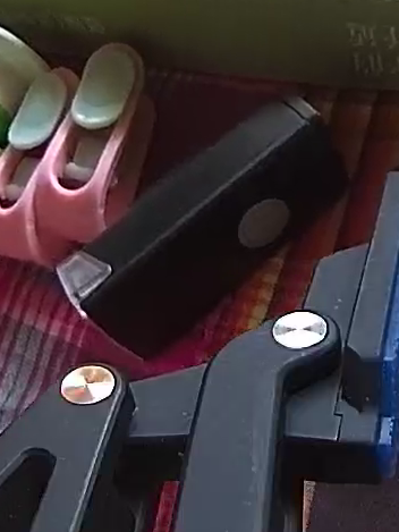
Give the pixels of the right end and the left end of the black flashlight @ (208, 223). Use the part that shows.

(326, 119) and (93, 327)

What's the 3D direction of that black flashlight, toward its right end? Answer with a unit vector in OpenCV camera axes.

(0.74, -0.67, -0.04)

